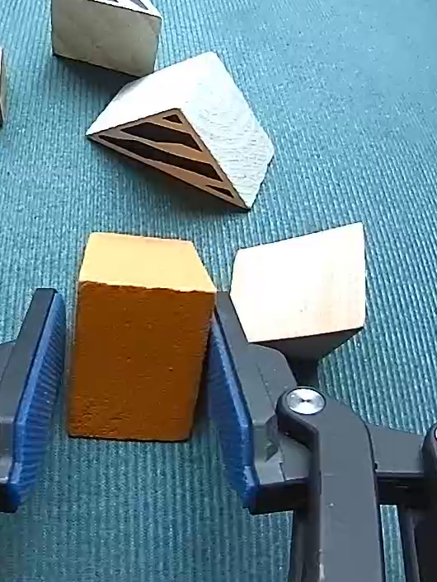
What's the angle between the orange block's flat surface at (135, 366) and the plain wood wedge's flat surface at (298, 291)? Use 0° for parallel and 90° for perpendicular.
61°.

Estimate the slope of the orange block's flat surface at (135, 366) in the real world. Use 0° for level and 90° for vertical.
45°.

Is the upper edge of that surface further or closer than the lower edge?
Closer.

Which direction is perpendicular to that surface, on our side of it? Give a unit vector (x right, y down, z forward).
(0.19, 0.35, -0.92)

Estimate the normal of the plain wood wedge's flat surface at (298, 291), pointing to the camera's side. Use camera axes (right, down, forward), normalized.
(-0.48, -0.40, -0.78)

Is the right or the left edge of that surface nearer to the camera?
The right edge.

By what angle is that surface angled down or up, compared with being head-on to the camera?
Up by 25°.

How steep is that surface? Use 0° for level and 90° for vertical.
42°.

